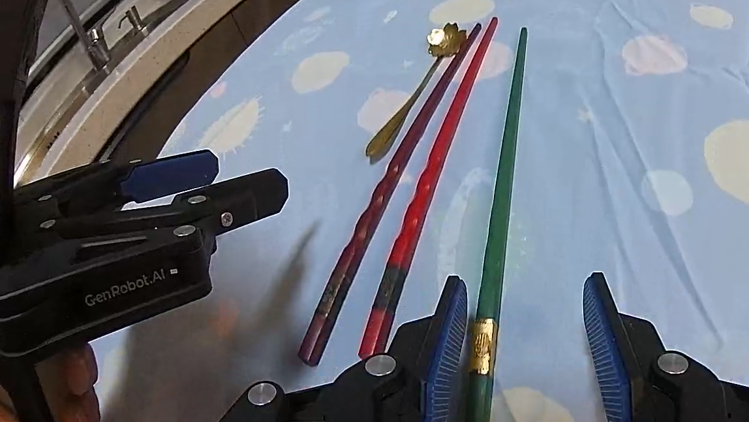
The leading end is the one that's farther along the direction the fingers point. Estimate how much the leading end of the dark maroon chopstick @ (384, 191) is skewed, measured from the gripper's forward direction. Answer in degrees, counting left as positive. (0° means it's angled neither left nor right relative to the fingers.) -15
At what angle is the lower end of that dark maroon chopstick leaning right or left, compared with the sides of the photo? 27° left
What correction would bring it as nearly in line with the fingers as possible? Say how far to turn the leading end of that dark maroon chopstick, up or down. turn it 37° down
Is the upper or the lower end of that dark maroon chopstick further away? upper
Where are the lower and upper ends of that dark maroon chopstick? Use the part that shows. (306, 364) and (479, 24)
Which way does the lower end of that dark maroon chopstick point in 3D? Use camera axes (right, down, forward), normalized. (-0.41, 0.79, -0.45)
